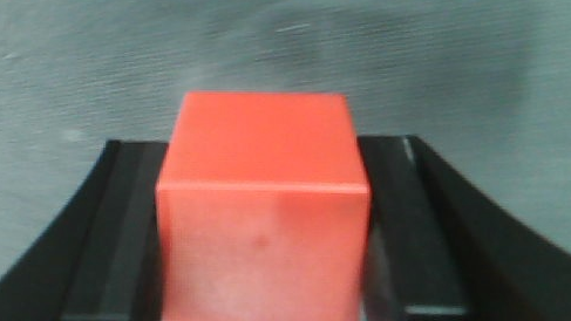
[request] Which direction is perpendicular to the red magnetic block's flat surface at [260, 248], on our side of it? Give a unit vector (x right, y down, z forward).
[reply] (0.06, 0.54, -0.84)
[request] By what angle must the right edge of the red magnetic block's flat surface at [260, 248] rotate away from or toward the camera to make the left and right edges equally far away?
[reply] Turn it toward the camera by 1 degree.
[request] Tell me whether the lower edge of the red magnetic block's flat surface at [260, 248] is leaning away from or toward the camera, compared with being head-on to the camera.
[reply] Away.
